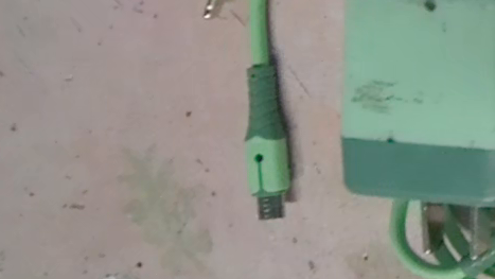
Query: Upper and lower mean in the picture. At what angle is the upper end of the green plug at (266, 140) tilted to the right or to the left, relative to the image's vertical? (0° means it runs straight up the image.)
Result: 4° to the left
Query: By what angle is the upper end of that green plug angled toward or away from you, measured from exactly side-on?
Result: 6° toward me
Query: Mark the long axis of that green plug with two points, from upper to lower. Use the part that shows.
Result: (260, 63) and (272, 219)
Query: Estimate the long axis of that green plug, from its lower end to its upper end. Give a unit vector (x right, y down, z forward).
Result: [-0.12, -0.99, -0.10]
